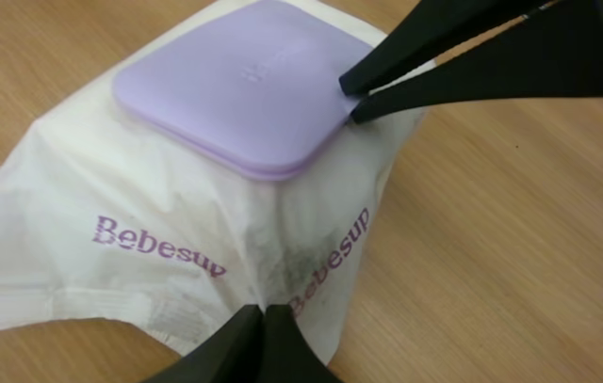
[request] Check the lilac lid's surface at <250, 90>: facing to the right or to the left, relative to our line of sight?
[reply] to the right
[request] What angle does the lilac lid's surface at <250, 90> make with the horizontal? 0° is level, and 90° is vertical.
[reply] 4 deg
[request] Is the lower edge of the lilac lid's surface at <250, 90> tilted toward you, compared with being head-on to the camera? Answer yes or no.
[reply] yes
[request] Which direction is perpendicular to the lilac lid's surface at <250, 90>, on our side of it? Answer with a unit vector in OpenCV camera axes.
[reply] [0.20, -0.60, -0.77]
